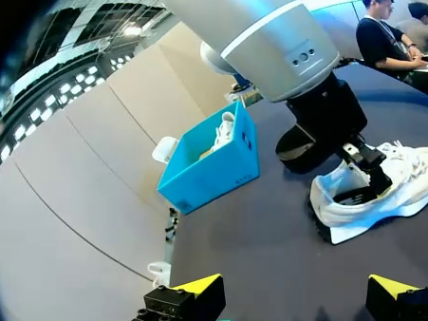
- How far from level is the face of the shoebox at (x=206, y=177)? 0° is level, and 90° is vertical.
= 88 deg
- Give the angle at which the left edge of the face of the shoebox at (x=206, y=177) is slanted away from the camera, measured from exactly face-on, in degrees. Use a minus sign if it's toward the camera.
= 7
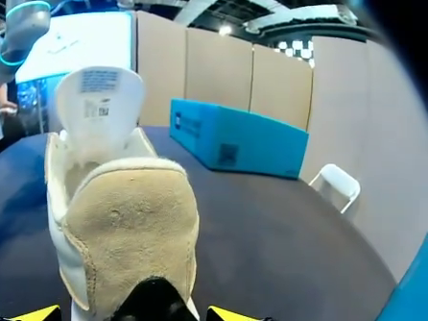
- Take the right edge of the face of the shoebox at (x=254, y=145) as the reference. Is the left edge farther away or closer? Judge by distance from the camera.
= Closer
